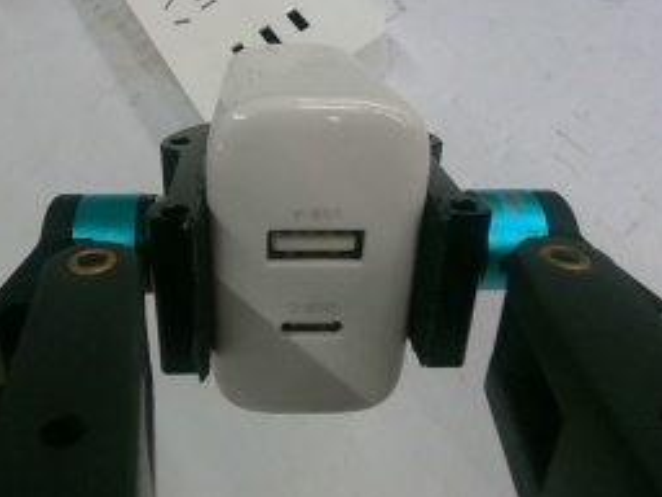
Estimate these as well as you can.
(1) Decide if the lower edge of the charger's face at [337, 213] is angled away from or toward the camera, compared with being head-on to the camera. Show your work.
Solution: Normal (right, down, forward): (0.12, 0.46, -0.88)
Result: away from the camera
